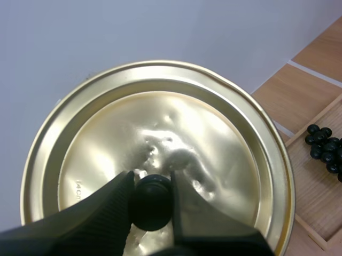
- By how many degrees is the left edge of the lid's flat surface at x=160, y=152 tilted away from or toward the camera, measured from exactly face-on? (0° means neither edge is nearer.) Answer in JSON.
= {"direction": "away", "degrees": 6}
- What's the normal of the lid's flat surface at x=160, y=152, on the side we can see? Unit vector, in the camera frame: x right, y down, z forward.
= (-0.05, -0.11, -0.99)
